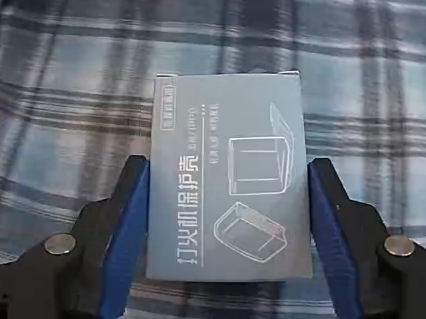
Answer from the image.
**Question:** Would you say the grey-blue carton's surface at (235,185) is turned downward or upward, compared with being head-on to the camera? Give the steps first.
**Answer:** Normal (right, down, forward): (-0.08, -0.21, -0.98)
Result: up

